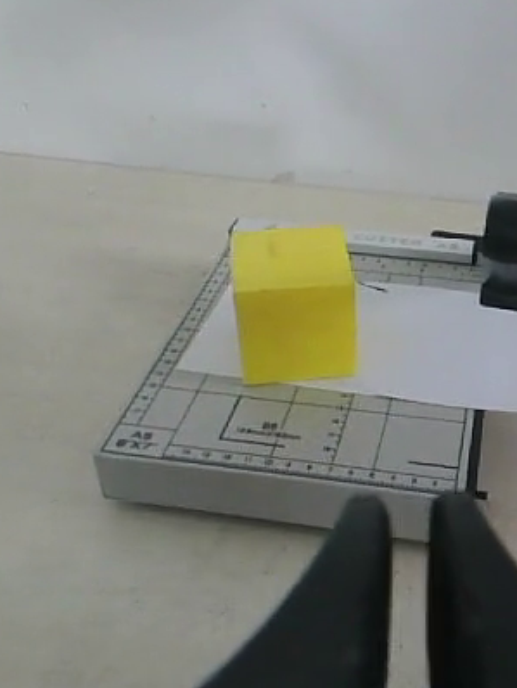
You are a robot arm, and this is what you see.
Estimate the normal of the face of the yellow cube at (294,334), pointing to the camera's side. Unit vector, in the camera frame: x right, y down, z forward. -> [0.06, 0.60, -0.80]
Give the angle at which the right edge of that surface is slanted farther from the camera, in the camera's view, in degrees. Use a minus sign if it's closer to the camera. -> 7
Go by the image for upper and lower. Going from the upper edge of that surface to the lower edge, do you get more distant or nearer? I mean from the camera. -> more distant
